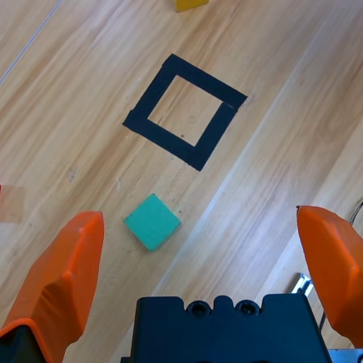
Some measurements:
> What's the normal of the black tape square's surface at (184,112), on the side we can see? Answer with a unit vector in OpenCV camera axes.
[-0.04, -0.21, -0.98]
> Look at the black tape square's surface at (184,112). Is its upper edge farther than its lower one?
yes
